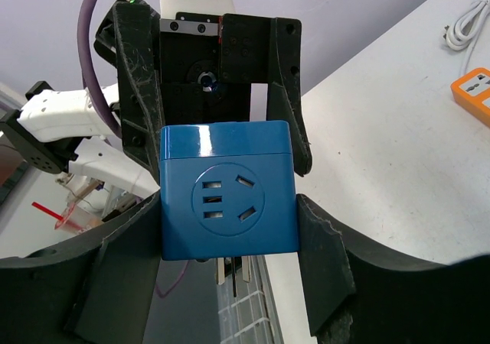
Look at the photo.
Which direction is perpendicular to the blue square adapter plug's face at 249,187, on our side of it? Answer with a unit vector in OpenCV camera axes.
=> [0.04, -0.15, -0.99]
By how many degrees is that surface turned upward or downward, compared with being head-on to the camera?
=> 6° up
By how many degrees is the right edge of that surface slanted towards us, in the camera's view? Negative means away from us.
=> -3
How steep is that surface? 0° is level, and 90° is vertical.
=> 53°
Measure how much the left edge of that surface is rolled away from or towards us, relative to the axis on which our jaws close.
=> 3° towards
